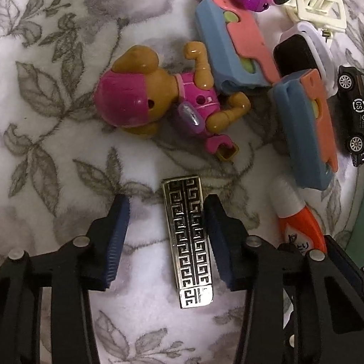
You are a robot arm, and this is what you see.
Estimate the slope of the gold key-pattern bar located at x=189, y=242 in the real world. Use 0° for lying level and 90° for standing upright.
8 degrees
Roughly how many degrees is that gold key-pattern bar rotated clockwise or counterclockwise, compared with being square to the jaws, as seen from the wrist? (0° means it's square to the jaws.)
10 degrees counterclockwise
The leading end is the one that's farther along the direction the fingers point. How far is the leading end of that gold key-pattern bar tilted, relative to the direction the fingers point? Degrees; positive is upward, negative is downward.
61
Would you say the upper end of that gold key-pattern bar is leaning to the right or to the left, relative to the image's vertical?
to the left
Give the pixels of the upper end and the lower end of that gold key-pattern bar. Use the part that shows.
x=179, y=176 and x=199, y=306
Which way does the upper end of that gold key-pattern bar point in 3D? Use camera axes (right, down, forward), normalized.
[-0.17, -0.98, 0.06]
